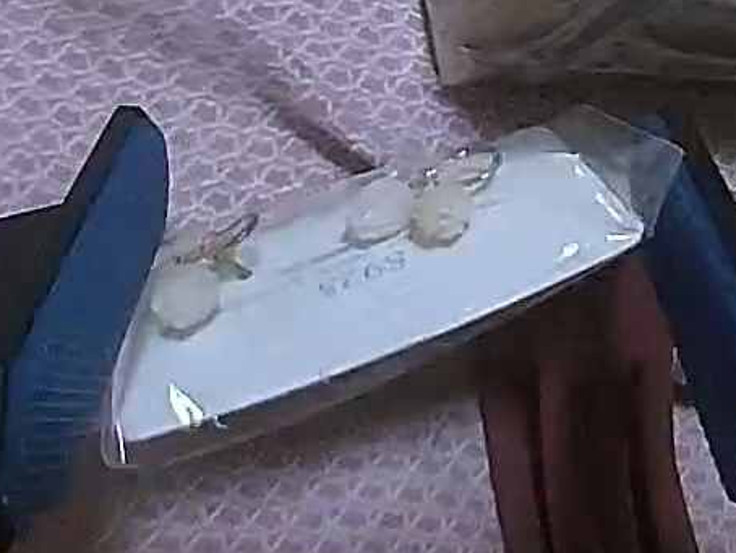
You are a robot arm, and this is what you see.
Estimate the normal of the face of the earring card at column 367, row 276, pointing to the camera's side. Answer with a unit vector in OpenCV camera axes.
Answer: [-0.09, -0.45, -0.89]
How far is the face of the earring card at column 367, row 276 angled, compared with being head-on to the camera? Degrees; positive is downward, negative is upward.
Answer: -27
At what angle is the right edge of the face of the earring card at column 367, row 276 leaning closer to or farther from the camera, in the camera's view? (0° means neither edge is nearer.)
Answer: closer to the camera by 6 deg
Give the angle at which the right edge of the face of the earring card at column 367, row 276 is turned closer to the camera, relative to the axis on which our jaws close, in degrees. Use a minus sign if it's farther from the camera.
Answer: 5
